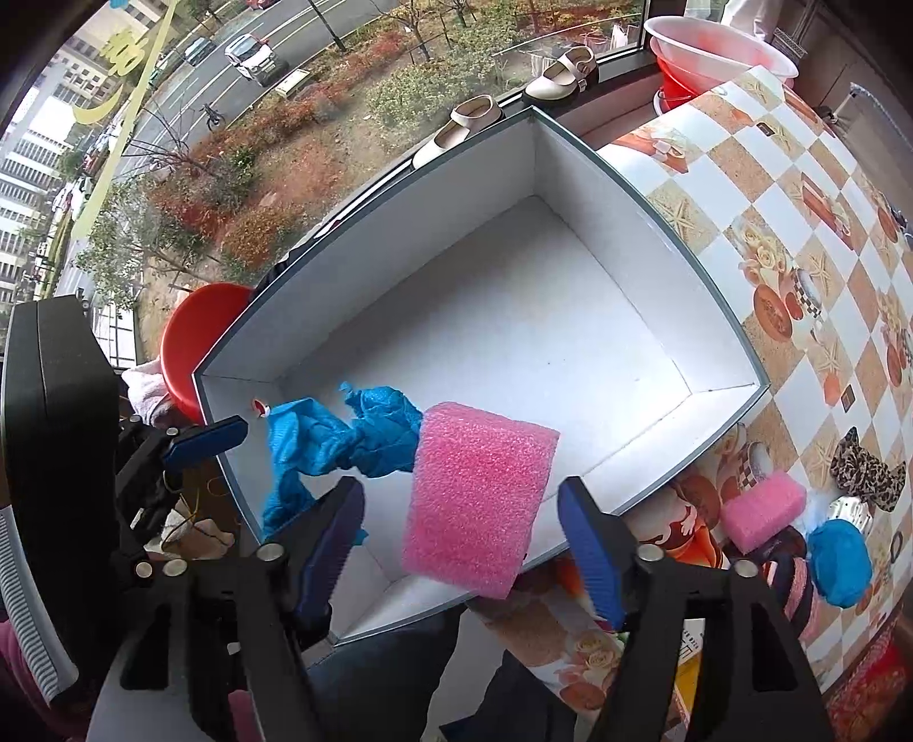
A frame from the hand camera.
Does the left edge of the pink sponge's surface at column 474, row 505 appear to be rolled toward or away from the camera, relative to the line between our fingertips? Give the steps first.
Normal (right, down, forward): x=-0.17, y=-0.03, z=-0.99
Line between the fingertips: x=1.00, y=0.00, z=-0.01
Result: away
